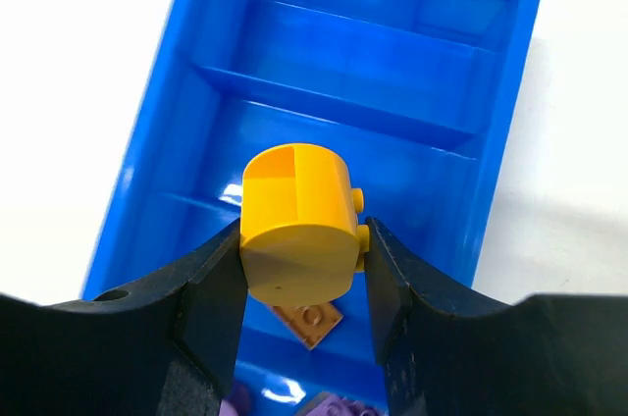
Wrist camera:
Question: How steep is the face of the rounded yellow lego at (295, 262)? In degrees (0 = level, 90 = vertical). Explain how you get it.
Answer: Normal (right, down, forward): x=0.06, y=0.77, z=-0.64
Up: x=-0.08, y=-0.01, z=-1.00
Result: 51 deg

